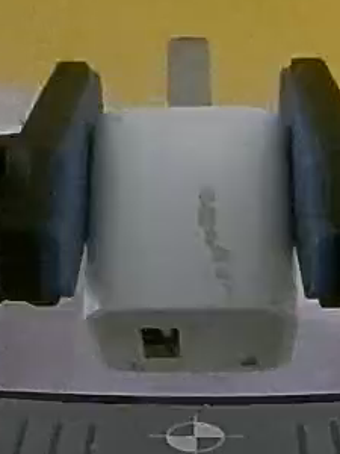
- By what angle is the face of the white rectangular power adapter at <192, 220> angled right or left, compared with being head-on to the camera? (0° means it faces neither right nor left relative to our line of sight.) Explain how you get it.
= Normal (right, down, forward): [-0.06, -0.13, -0.99]
Result: left by 3 degrees
